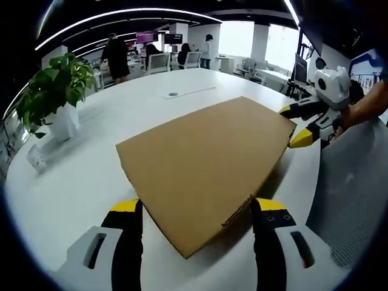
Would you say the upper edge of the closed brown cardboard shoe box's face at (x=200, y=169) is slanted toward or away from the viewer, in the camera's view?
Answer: away from the viewer
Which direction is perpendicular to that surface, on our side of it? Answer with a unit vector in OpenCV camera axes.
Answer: [0.03, -0.73, -0.69]
